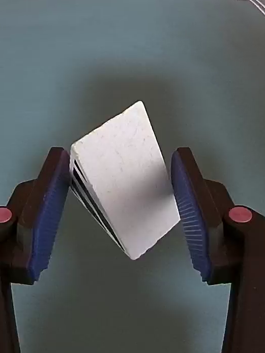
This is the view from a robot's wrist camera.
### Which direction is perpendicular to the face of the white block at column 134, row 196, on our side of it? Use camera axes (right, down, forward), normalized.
x=0.57, y=0.35, z=-0.74

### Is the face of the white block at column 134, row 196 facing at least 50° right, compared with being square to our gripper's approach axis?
no

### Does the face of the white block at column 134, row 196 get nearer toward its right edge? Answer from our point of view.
no

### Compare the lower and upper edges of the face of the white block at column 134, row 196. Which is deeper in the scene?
lower

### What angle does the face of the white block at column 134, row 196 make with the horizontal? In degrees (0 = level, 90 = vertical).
57°

